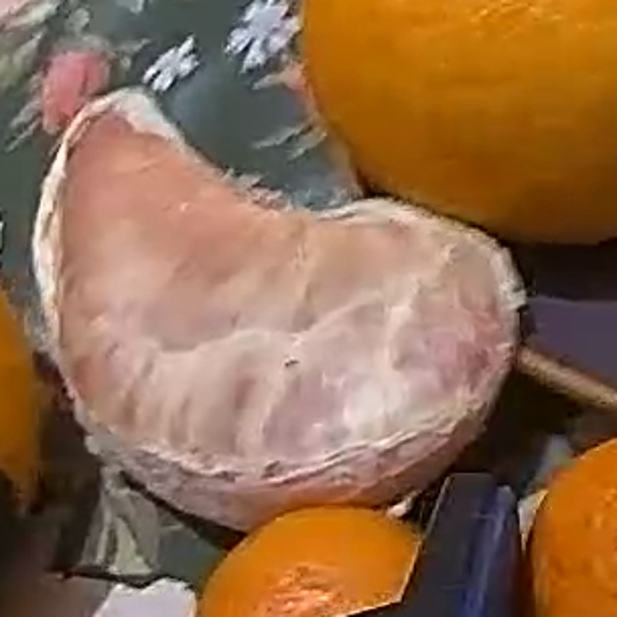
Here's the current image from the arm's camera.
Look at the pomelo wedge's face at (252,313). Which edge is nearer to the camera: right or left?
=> The right edge
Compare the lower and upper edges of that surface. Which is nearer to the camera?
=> The lower edge
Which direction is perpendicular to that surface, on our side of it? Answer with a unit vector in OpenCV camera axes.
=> [-0.44, -0.58, -0.69]
